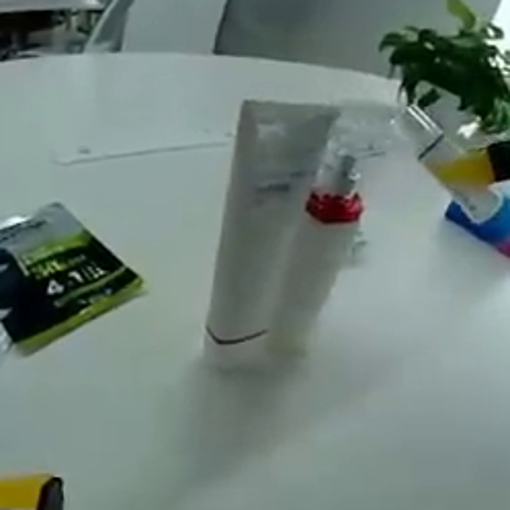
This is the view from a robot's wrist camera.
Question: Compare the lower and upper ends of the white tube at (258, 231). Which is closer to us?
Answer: Upper

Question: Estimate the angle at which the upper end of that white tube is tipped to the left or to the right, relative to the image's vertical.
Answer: Right by 13 degrees

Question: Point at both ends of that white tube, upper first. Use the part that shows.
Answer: (292, 95) and (228, 368)

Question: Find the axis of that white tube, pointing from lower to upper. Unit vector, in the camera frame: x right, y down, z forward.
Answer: x=0.19, y=-0.82, z=-0.54

